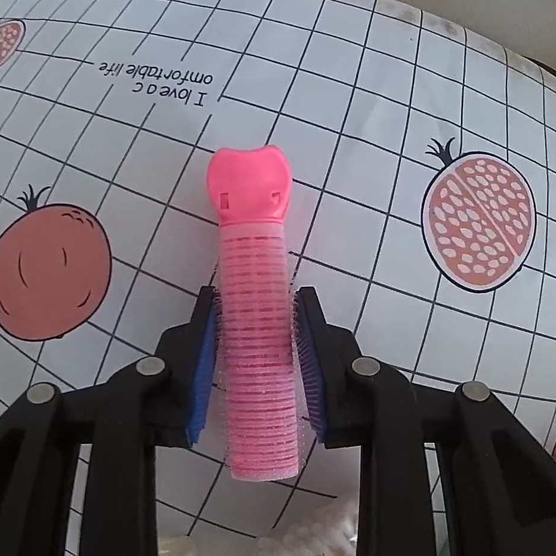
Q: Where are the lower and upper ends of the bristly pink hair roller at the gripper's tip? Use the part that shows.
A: (x=264, y=480) and (x=246, y=146)
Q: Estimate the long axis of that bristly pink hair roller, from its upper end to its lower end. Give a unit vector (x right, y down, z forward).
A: [0.06, 1.00, -0.06]
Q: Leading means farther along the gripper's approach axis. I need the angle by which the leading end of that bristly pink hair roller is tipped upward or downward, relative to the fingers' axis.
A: 60° up
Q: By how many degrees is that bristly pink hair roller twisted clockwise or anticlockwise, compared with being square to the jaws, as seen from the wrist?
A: 4° anticlockwise
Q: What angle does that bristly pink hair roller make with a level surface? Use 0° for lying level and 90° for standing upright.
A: 5°
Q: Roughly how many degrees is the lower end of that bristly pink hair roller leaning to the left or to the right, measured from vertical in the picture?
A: 3° right
